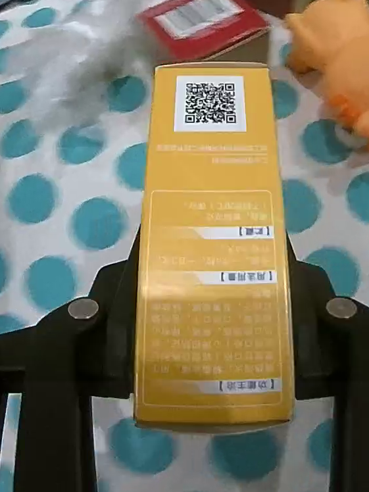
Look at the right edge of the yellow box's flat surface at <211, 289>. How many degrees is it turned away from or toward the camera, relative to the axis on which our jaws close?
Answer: 2° toward
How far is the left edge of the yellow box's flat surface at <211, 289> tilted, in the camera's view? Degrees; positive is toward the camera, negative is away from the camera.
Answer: -1
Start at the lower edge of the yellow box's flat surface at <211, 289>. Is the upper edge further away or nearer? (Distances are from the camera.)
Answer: further away
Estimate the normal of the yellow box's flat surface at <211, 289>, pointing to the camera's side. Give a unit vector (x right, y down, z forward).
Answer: x=-0.08, y=-0.31, z=-0.95
